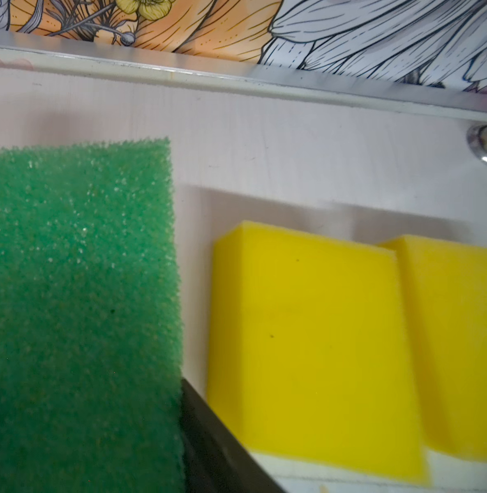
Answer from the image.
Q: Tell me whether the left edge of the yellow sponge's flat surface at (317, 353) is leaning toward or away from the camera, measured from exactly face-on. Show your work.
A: Normal (right, down, forward): (0.52, -0.26, -0.82)
Result: toward the camera
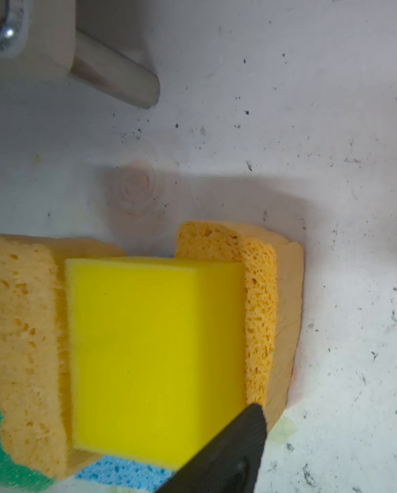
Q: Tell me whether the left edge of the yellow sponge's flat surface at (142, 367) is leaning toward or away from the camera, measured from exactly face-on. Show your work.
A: Normal (right, down, forward): (-0.70, 0.04, -0.72)
Result: away from the camera
